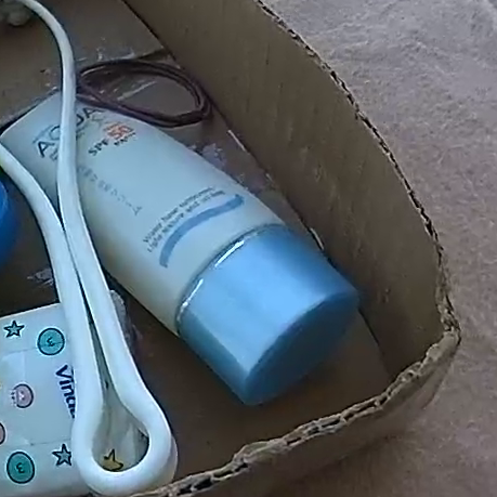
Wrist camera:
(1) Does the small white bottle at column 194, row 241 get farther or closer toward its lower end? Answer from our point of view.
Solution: closer
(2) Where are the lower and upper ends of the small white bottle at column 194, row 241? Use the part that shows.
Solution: column 308, row 376 and column 69, row 117
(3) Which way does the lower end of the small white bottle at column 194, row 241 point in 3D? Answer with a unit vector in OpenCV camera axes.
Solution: (0.59, 0.59, -0.55)
